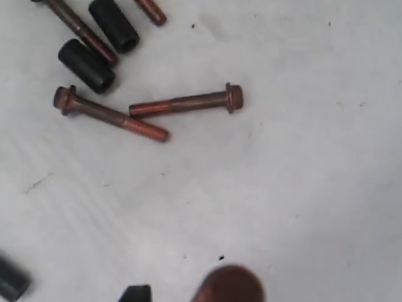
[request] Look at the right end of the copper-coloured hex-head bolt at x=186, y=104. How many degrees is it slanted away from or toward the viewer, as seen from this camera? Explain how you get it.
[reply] Ends: right x=243, y=97; left x=129, y=111
Axis, left to right (right, down, forward): x=0.99, y=-0.12, z=0.03
Result: 0°.
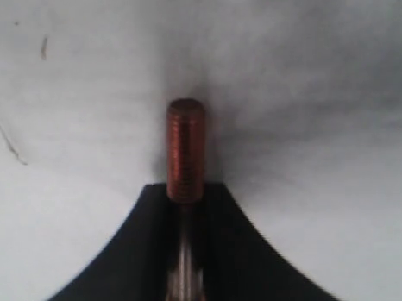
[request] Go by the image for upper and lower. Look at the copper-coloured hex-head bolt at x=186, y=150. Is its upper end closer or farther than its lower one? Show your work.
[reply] Ends: upper x=185, y=98; lower x=187, y=203
Axis, lower to upper (right, down, forward): x=0.00, y=-0.87, z=-0.49
Result: Closer.
